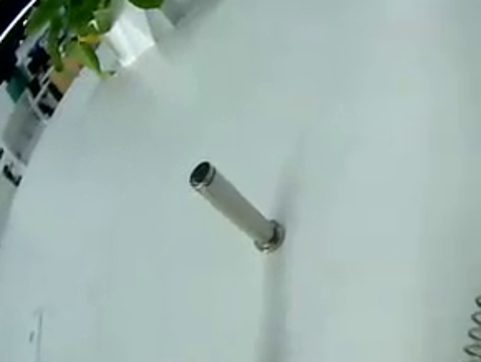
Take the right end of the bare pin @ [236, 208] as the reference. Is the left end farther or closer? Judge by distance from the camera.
Closer.
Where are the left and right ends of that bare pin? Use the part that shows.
[194, 169] and [279, 245]
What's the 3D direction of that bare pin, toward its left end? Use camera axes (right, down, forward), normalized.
[-0.54, -0.53, -0.65]
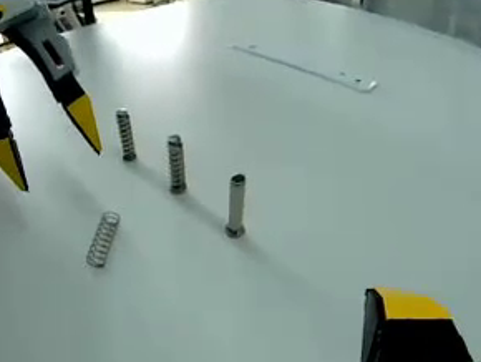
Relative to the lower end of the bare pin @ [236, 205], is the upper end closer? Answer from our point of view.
Yes.
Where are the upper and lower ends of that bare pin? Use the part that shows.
[237, 175] and [235, 236]
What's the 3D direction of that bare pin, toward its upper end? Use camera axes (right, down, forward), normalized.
[0.03, -0.75, -0.66]
